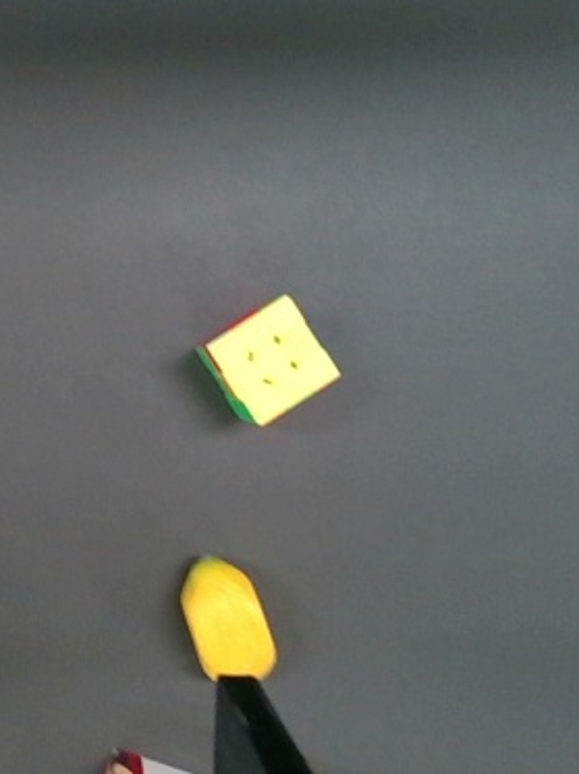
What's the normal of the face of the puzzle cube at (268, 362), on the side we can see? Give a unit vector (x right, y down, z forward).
x=0.26, y=0.05, z=-0.97
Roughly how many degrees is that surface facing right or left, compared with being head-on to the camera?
13 deg right.
